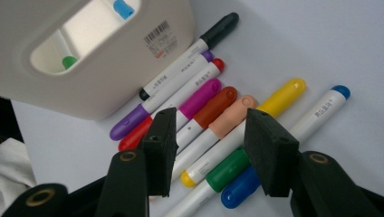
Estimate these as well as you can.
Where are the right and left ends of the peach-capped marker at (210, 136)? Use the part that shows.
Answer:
(253, 98) and (167, 174)
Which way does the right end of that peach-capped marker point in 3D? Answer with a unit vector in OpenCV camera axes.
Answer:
[0.74, -0.67, -0.02]
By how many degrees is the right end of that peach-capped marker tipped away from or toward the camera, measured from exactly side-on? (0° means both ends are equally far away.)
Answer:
toward by 3 degrees
